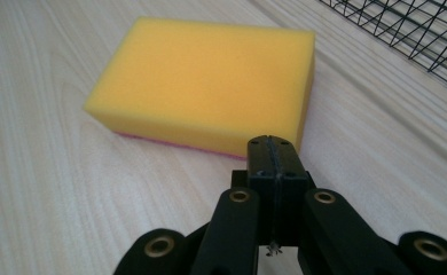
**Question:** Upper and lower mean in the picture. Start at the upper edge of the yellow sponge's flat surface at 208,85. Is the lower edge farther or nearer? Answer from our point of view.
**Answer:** nearer

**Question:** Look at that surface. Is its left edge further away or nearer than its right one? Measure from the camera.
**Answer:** further away

